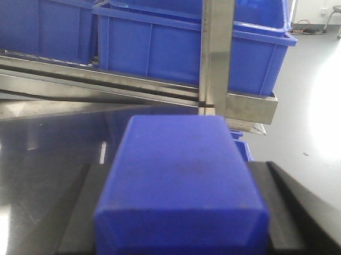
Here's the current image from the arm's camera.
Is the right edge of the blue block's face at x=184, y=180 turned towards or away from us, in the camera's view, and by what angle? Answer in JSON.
{"direction": "towards", "degrees": 1}
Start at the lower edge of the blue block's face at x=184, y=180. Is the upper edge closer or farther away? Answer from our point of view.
Farther away.
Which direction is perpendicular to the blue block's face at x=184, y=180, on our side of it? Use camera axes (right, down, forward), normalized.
[-0.03, -0.89, -0.46]
